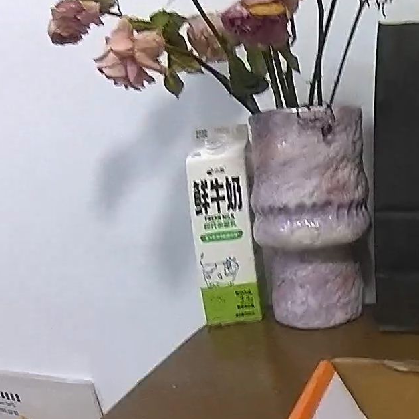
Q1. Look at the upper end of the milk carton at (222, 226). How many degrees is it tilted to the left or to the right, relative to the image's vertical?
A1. left by 6°

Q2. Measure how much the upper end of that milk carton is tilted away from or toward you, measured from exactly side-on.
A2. toward by 7°

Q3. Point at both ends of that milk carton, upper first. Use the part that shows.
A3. (216, 128) and (235, 324)

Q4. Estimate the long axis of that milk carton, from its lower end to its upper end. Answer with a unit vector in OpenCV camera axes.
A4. [-0.12, -0.99, -0.08]

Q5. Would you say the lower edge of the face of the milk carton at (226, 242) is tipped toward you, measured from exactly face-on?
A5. no

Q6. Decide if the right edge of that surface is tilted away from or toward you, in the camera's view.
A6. toward

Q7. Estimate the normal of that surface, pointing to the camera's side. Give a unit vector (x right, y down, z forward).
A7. [-0.26, 0.11, -0.96]

